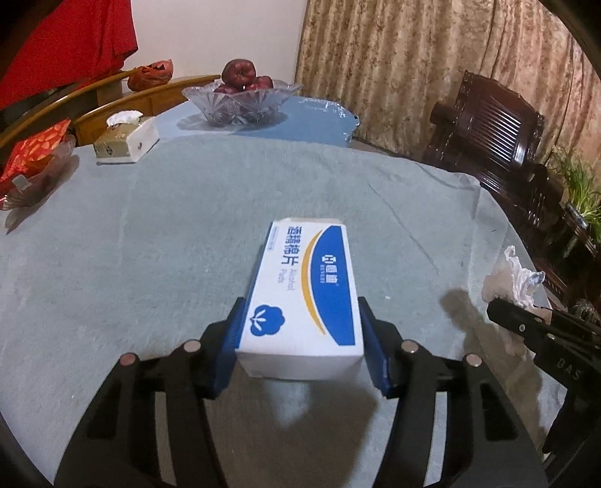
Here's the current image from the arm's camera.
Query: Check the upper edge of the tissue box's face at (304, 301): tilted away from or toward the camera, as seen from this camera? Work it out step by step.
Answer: Normal (right, down, forward): [-0.05, -0.82, -0.57]
Result: away
